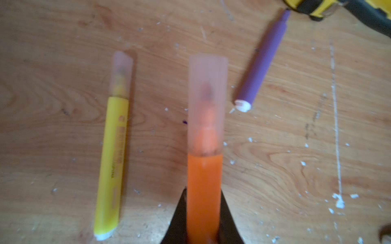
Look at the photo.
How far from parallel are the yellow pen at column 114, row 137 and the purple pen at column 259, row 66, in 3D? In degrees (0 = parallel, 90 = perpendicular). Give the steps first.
Ends: lower column 103, row 239; upper column 124, row 53
Axis, upper to lower (right, down, forward): x=-0.04, y=0.99, z=-0.10
Other ends: upper column 286, row 9; lower column 238, row 110
Other axis, lower to upper: x=0.49, y=-0.86, z=0.16
Result: 27 deg
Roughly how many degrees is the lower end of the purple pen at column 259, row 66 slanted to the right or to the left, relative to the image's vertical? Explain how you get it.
Ends: lower column 238, row 110; upper column 286, row 9
Result: 25 deg to the left
